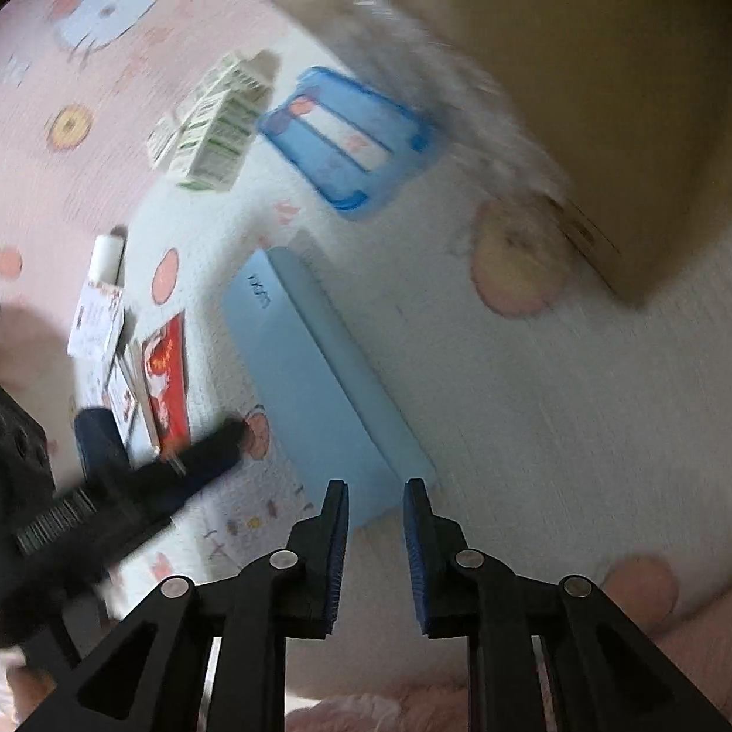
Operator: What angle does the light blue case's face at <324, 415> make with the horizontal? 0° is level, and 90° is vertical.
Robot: 5 degrees
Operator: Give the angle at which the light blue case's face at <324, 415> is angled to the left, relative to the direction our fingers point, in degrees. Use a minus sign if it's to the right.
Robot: 30
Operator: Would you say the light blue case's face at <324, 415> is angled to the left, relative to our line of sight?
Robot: yep
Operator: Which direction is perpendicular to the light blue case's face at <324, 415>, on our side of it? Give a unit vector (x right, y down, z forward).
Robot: x=-0.51, y=0.01, z=-0.86
